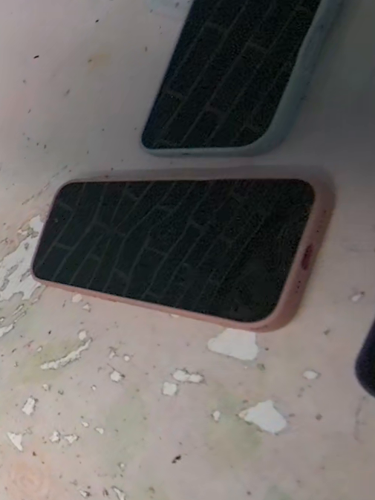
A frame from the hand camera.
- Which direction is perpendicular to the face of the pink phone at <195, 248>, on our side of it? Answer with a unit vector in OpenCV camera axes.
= x=-0.51, y=-0.32, z=-0.80
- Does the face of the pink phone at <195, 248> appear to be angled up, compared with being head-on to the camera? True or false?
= True
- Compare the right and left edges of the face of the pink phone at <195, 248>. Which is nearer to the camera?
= The right edge
